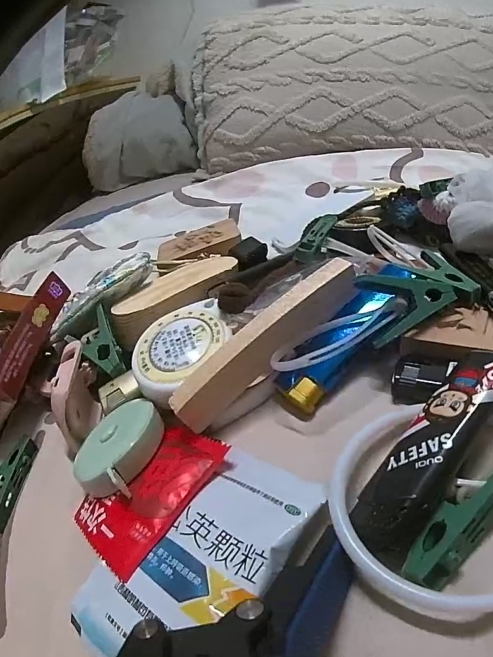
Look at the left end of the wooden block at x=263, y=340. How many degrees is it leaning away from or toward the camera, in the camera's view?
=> 10 degrees toward the camera.
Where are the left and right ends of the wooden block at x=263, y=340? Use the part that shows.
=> x=181, y=421 and x=353, y=268
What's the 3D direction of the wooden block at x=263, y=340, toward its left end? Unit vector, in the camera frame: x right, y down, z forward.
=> (-0.76, 0.63, -0.14)
